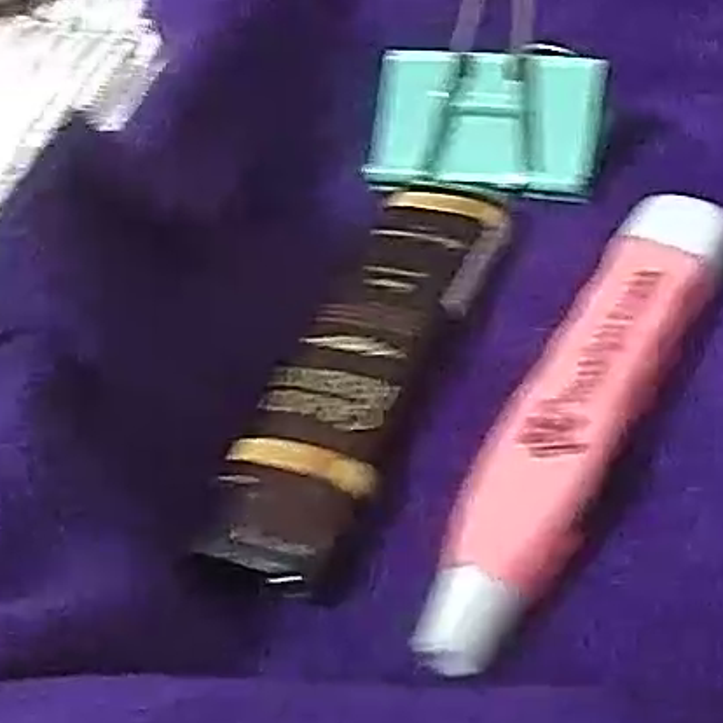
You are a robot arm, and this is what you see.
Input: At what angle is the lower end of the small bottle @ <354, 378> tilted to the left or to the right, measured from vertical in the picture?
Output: Left by 28 deg.
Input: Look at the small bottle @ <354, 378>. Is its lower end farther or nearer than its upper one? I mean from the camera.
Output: Nearer.
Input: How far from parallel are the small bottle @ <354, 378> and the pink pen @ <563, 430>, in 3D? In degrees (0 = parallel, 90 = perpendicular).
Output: 7 deg.
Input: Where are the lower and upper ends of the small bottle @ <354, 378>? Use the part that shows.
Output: <254, 582> and <468, 183>
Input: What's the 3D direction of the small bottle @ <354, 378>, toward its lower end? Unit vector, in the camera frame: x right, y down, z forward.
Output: x=-0.40, y=0.73, z=-0.55
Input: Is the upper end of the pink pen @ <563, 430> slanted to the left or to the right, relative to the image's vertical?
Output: Right.
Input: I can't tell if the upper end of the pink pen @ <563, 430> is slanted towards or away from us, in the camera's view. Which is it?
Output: Away.
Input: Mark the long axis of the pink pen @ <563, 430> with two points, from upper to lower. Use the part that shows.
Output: <702, 196> and <438, 673>
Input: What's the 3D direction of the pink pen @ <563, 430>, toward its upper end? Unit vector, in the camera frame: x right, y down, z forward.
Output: x=0.50, y=-0.73, z=0.47
